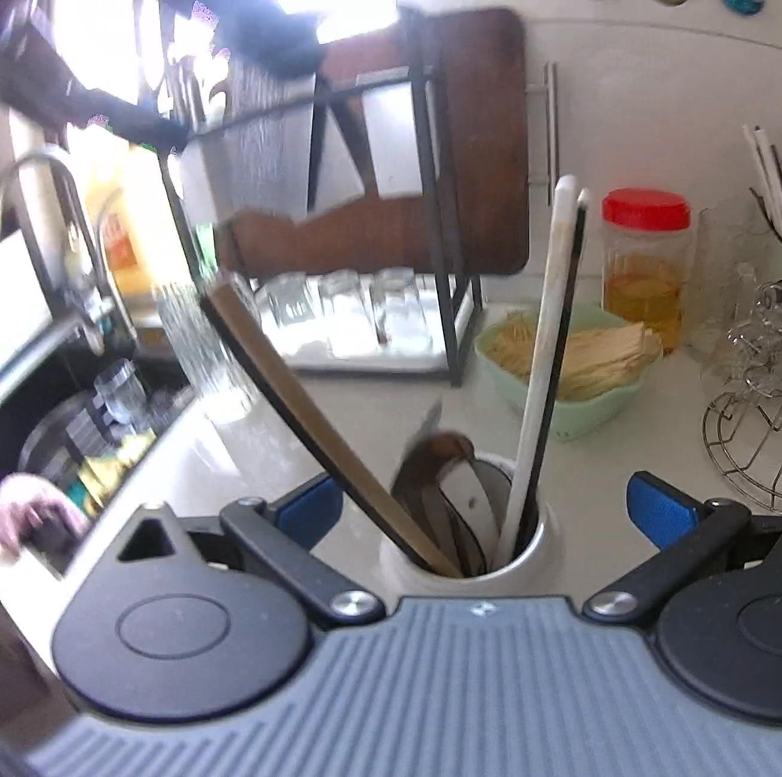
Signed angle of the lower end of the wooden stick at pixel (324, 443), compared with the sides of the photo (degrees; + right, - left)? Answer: 39
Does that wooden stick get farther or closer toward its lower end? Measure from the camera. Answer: Farther
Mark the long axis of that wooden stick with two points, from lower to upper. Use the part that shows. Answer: (454, 583) and (211, 289)
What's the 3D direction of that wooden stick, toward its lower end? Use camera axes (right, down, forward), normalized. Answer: [0.51, 0.75, 0.42]
